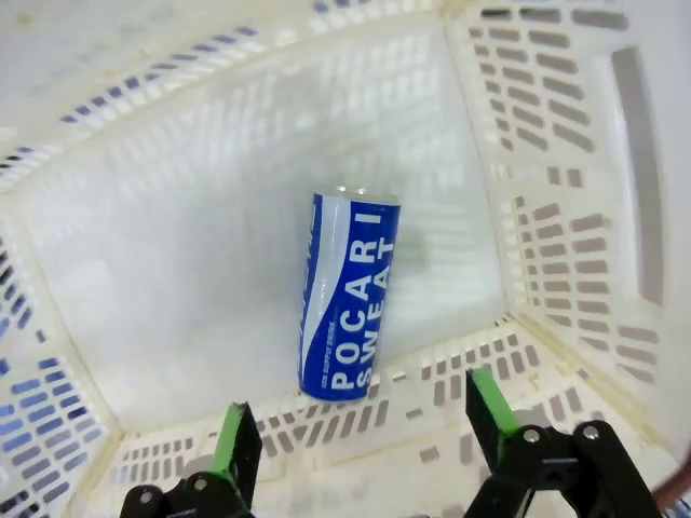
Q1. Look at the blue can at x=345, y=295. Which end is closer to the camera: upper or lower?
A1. the upper end

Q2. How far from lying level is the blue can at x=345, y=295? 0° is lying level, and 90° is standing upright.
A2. 1°

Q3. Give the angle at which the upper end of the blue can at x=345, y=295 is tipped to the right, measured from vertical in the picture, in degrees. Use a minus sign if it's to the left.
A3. 7

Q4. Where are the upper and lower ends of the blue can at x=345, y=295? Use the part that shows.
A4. x=358, y=189 and x=332, y=401

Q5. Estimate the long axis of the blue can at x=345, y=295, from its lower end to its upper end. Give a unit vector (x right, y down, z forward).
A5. (0.11, -0.96, -0.26)

